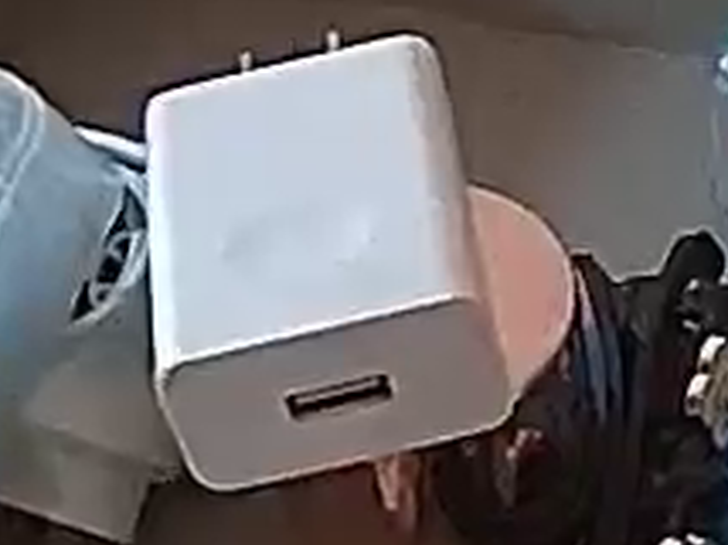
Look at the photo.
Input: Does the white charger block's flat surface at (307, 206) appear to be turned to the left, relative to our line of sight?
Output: Yep
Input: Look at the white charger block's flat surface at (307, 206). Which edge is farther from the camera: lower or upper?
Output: Upper
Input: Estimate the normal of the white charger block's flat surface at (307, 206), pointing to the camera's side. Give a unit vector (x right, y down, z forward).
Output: [-0.25, -0.66, -0.70]
